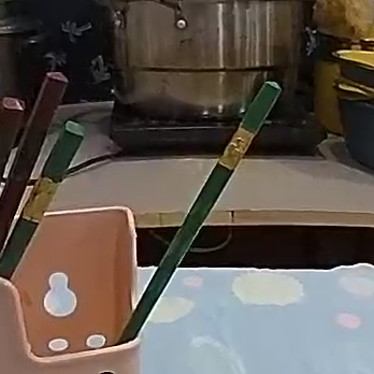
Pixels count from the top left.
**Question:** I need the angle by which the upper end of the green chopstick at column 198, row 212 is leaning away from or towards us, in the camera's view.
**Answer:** Towards us by 10 deg.

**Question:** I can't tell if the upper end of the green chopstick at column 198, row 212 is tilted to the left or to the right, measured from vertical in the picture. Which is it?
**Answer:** To the right.

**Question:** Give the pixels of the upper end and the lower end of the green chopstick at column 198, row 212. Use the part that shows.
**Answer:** column 275, row 82 and column 123, row 345

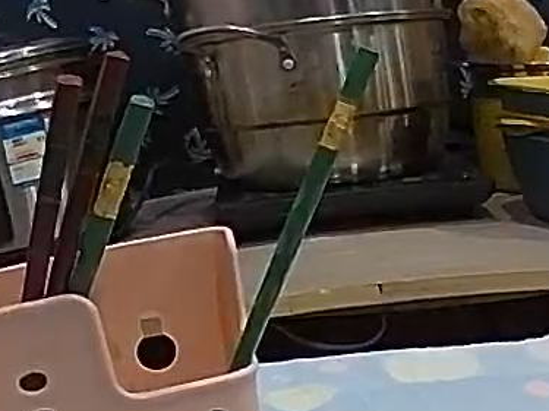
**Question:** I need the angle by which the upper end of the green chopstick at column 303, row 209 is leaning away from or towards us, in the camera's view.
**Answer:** Towards us by 2 deg.

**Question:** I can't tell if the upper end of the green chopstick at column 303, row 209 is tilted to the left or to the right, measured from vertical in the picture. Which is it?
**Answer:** To the right.

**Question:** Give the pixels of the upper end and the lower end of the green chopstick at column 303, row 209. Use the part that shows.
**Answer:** column 370, row 48 and column 237, row 372

